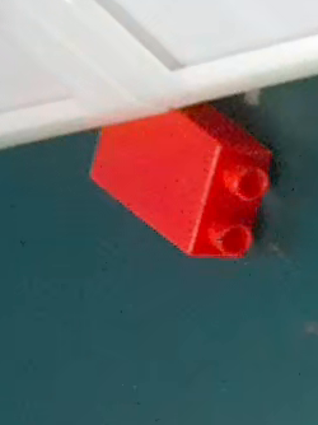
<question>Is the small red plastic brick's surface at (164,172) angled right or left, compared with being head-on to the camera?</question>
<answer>Left</answer>
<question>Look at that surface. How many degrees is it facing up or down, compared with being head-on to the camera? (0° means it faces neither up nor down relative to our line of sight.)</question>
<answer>3 degrees up</answer>
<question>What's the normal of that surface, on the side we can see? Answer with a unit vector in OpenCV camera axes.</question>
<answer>[-0.80, 0.00, -0.60]</answer>
